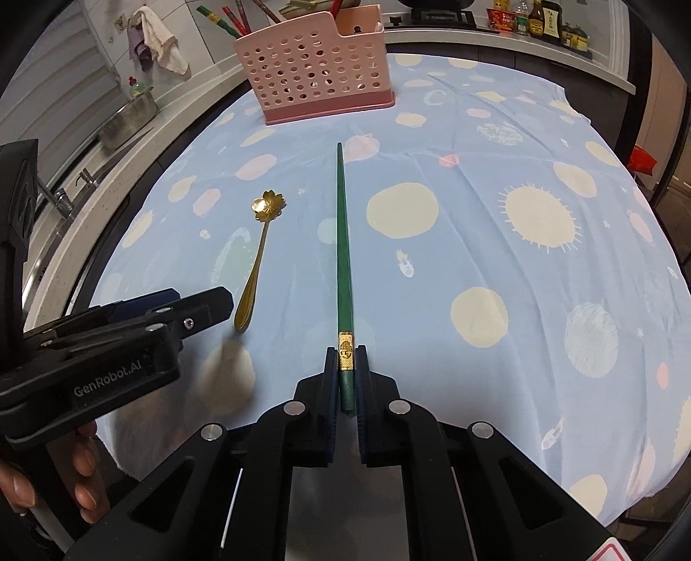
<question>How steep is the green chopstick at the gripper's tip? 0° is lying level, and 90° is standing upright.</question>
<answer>3 degrees</answer>
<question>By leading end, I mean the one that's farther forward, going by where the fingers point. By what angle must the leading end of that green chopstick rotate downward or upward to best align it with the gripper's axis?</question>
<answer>turn it 42 degrees down</answer>
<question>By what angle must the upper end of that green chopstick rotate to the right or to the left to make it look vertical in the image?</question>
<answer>turn it 2 degrees right</answer>
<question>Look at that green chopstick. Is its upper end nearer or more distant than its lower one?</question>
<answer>more distant</answer>
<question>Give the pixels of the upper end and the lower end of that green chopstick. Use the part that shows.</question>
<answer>(339, 143) and (348, 414)</answer>
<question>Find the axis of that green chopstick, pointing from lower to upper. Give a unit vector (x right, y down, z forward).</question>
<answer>[-0.03, -0.82, 0.57]</answer>
